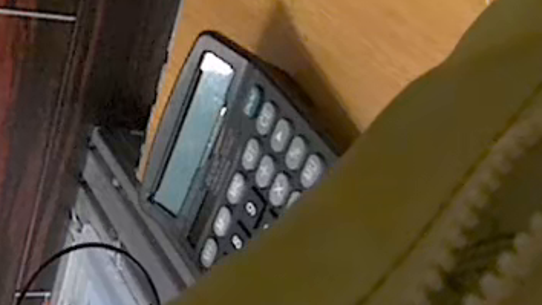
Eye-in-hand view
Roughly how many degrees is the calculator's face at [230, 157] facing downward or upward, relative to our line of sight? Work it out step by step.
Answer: Normal (right, down, forward): (-0.78, 0.01, -0.62)
Result: 2 deg down
